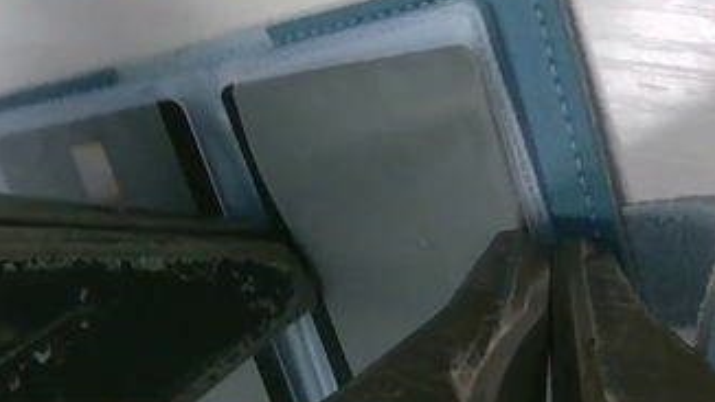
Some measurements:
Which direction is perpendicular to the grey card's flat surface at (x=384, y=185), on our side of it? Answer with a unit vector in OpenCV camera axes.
(-0.60, 0.35, -0.72)
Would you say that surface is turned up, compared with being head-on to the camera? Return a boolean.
false
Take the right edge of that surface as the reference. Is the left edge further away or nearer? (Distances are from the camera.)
further away
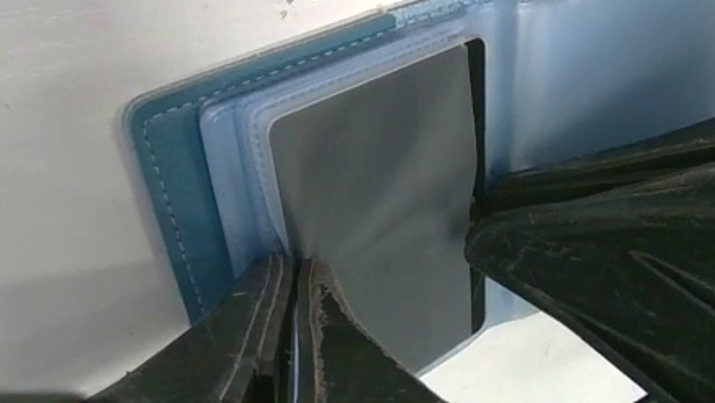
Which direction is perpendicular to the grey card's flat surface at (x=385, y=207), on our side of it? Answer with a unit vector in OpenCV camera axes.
(0.58, 0.38, -0.72)
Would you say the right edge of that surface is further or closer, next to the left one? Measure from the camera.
further
